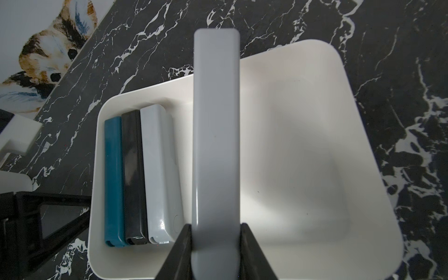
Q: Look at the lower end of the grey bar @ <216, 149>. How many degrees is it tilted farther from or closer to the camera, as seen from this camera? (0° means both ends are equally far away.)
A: closer by 6 deg
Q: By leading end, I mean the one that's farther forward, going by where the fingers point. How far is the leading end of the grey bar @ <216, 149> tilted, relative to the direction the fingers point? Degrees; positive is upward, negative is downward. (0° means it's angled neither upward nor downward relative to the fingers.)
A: 57
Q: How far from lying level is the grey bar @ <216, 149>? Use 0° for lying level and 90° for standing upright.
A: 7 deg
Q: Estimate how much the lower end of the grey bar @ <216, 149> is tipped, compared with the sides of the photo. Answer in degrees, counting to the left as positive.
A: 0
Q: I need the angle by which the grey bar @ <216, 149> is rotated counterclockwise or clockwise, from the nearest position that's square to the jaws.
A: CCW by 1 deg
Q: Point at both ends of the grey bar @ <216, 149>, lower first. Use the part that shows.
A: <216, 279> and <216, 28>
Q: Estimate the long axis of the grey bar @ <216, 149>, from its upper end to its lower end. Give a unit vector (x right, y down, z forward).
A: (0.00, 0.99, -0.12)
